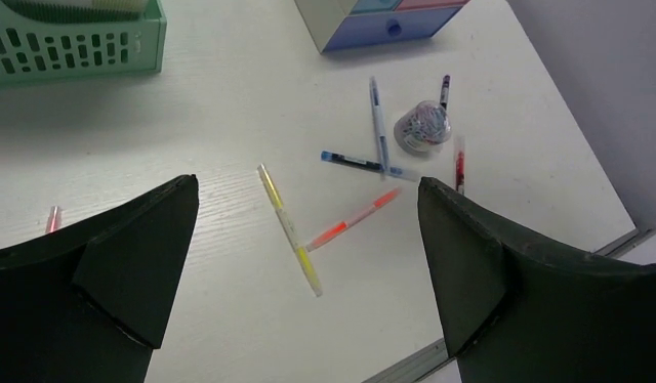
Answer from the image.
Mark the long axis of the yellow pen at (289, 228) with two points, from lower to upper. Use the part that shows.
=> (320, 295) and (259, 165)
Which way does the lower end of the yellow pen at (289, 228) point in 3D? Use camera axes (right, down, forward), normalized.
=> x=0.45, y=0.89, z=-0.08
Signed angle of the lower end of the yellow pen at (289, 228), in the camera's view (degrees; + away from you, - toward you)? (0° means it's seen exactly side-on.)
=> -2
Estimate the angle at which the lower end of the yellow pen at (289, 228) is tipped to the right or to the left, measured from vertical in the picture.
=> 25° to the right
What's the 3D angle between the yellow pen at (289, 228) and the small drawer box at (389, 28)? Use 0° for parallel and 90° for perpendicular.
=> 86°
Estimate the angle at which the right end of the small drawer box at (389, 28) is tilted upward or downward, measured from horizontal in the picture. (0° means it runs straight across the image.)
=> 8° upward
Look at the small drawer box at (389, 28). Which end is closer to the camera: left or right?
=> the left end
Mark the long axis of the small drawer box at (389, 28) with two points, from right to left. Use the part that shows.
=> (460, 18) and (323, 37)
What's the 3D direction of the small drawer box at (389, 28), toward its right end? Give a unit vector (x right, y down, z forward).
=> x=0.83, y=-0.30, z=0.47
